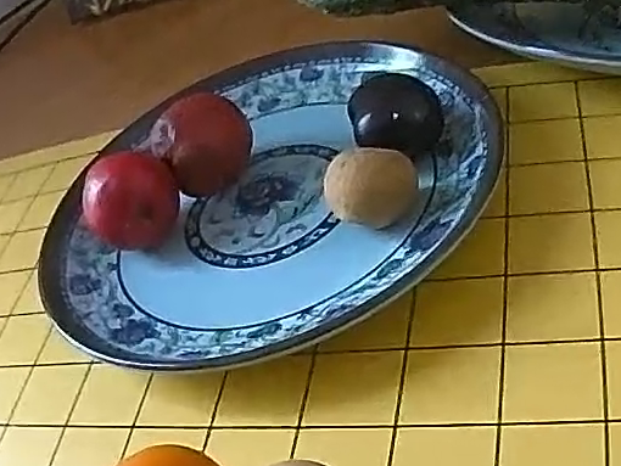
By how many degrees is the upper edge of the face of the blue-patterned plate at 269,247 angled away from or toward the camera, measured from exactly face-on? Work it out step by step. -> Normal (right, down, forward): (-0.31, -0.72, -0.62)
Result: 49 degrees away
